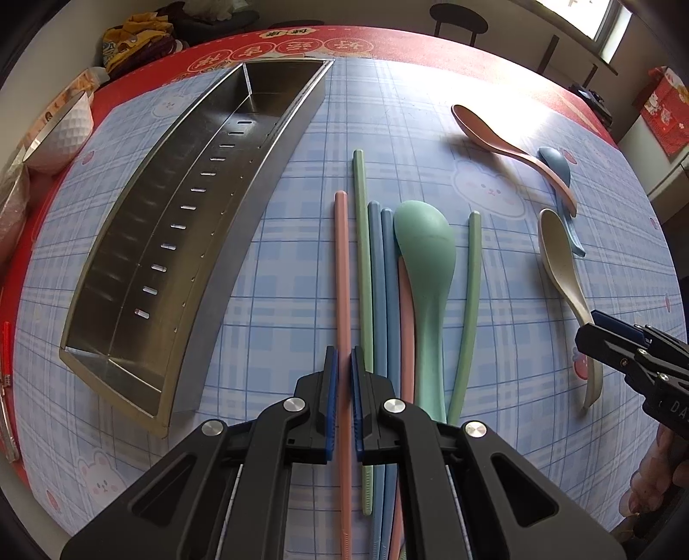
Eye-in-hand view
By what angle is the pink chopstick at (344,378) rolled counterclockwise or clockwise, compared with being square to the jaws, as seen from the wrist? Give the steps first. Ends: upper (341,190); lower (346,559)
Axis, lower to upper (right, down, forward): x=-0.02, y=-0.94, z=0.34
Fingers: x=-0.02, y=-0.24, z=0.97
Result: 1° CCW
